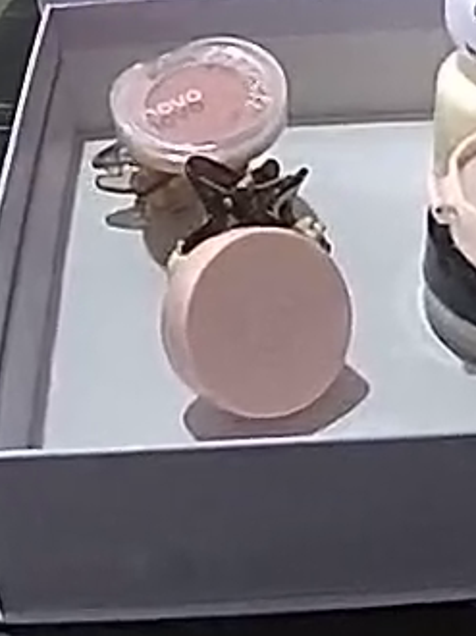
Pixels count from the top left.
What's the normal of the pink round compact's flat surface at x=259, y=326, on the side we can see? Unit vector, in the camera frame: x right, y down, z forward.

x=0.39, y=0.09, z=-0.92

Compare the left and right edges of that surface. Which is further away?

the right edge

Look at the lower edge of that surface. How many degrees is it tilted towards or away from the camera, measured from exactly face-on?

6 degrees away from the camera

